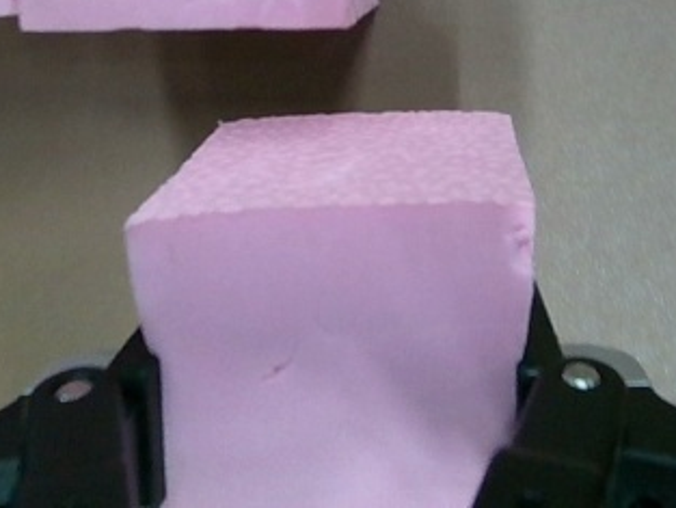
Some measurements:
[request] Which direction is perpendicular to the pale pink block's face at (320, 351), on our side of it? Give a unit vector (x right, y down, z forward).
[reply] [-0.09, 0.45, -0.89]
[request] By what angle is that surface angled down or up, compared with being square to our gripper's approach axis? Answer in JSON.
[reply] {"direction": "down", "degrees": 3}
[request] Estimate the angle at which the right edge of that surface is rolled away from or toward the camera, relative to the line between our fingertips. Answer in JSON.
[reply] {"direction": "toward", "degrees": 1}
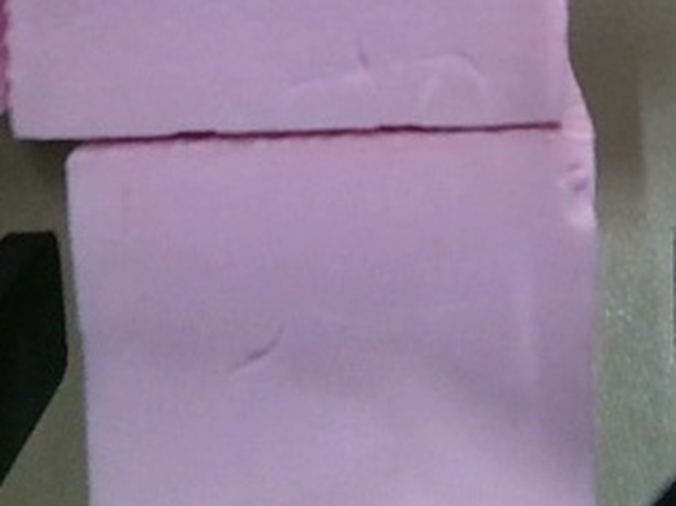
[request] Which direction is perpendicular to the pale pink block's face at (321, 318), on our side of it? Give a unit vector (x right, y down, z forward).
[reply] [-0.15, 0.35, -0.93]
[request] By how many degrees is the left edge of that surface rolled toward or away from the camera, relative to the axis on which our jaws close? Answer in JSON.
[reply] {"direction": "away", "degrees": 4}
